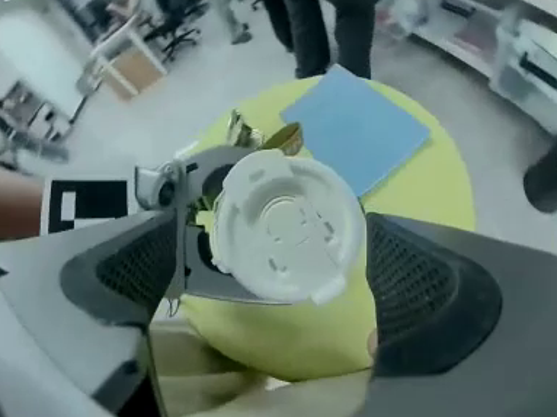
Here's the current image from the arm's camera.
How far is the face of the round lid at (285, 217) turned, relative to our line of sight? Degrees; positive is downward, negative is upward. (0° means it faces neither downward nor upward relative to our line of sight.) -2
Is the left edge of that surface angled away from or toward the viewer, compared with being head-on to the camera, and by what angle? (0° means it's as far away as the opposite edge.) away from the viewer by 4°
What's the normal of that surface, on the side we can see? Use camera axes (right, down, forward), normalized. x=-0.11, y=-0.08, z=-0.99
